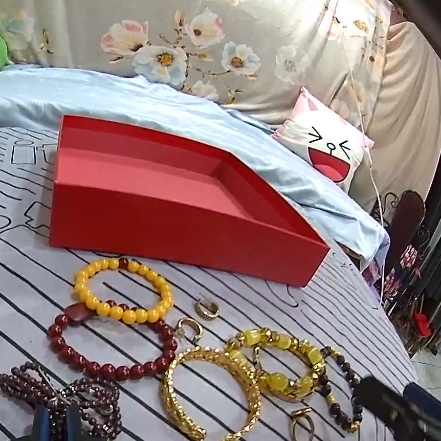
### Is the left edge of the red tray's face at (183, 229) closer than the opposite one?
yes

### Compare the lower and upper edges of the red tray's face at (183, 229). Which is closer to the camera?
the upper edge

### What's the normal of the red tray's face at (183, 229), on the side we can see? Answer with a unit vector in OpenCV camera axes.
x=0.37, y=0.50, z=-0.78

